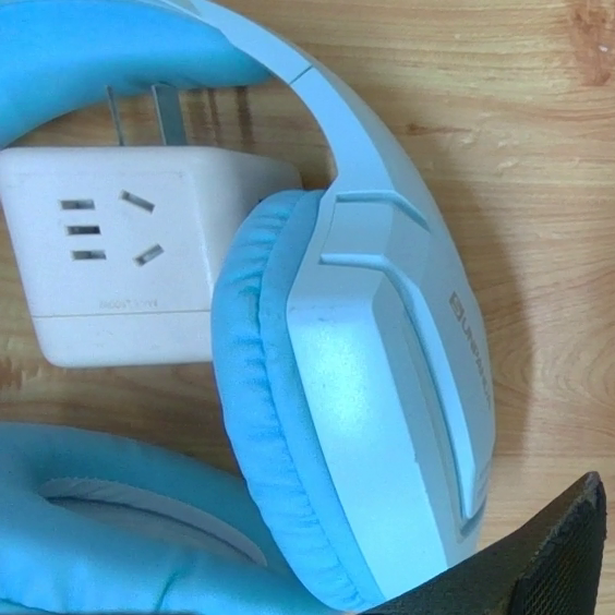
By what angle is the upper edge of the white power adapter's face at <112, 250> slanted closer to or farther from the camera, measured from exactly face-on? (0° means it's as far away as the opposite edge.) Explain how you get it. Normal (right, down, forward): x=-0.36, y=0.11, z=-0.93
Result: 4 degrees closer to the camera
